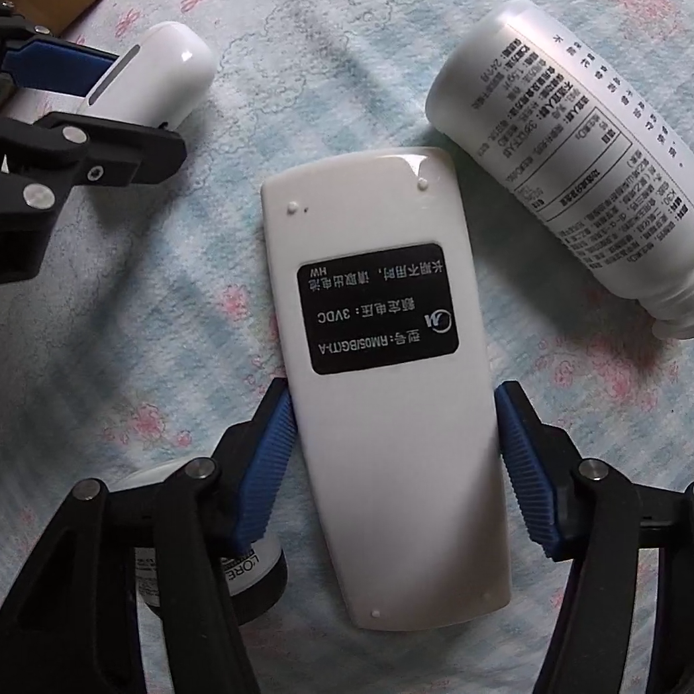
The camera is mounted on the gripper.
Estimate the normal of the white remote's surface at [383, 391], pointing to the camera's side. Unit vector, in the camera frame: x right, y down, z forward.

(-0.14, 0.09, -0.99)

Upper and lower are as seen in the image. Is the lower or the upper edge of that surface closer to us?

Upper

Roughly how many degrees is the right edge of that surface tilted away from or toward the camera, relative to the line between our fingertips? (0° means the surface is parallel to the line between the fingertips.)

Toward by 2 deg

